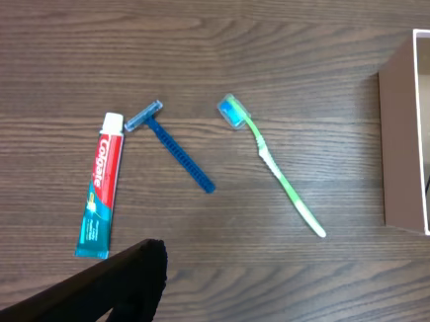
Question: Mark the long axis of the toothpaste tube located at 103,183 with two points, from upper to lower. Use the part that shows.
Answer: 116,113 and 89,258

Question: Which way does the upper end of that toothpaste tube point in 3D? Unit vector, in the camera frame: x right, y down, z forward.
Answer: x=0.13, y=-0.99, z=0.04

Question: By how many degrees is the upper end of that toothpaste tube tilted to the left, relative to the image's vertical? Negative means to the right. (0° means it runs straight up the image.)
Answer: -10

